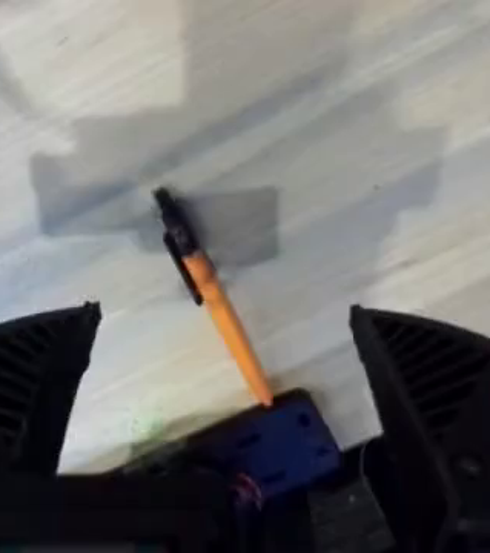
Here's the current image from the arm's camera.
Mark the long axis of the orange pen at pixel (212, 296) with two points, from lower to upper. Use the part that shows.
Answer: (270, 404) and (155, 190)
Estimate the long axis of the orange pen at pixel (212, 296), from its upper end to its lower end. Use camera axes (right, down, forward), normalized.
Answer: x=0.36, y=0.75, z=0.56
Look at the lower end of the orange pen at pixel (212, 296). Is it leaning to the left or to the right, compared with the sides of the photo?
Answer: Right
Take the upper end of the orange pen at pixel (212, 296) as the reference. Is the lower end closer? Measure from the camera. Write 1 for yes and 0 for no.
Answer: 0
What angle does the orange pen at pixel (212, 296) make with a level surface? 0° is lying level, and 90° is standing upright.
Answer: 1°
